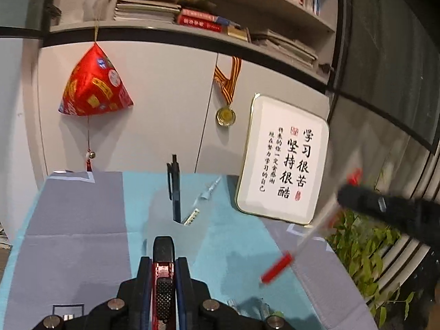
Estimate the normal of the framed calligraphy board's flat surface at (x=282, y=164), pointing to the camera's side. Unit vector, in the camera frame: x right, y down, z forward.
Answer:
[0.17, 0.01, -0.99]
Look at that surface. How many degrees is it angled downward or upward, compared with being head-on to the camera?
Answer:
1° down
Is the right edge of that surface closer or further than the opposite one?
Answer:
Further
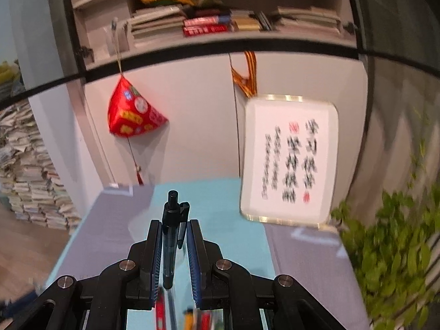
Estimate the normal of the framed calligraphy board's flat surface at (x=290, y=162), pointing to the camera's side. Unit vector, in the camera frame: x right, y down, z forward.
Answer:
[-0.27, 0.10, -0.96]
